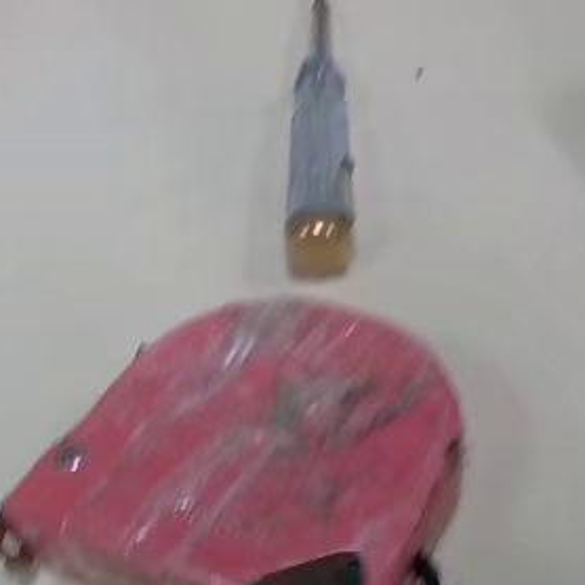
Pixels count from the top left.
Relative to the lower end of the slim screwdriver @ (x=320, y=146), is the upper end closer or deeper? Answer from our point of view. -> Deeper
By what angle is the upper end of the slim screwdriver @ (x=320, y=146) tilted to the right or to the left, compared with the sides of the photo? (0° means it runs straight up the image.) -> 0°
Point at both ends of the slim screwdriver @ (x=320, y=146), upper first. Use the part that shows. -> (x=320, y=0) and (x=321, y=277)
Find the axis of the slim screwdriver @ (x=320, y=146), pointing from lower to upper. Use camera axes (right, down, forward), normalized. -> (0.03, -0.66, 0.75)
